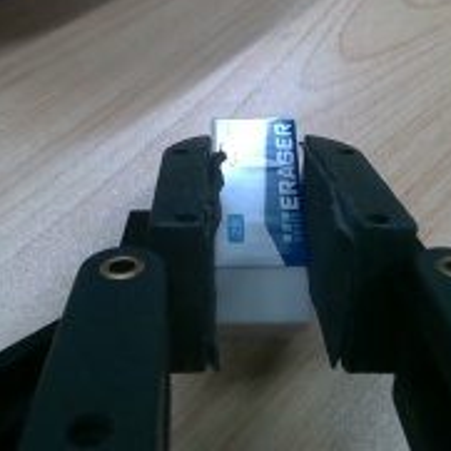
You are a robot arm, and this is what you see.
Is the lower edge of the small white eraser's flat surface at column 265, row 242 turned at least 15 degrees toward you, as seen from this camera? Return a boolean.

true

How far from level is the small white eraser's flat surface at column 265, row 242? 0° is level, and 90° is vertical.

1 degree

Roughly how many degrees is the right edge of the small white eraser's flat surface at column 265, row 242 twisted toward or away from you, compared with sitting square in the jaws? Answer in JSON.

{"direction": "away", "degrees": 1}

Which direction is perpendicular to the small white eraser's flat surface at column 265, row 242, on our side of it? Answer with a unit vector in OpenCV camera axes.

(0.05, -0.42, -0.91)

